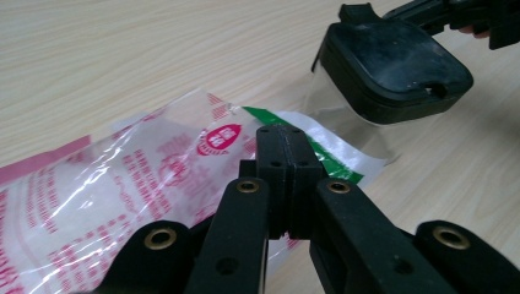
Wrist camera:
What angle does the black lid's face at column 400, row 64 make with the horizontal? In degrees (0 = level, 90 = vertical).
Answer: 3°
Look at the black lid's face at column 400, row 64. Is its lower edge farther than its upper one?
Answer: No
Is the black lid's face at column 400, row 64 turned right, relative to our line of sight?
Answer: Yes
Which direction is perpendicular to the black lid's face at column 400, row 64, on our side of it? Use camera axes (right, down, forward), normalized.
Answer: (0.08, -0.55, -0.83)
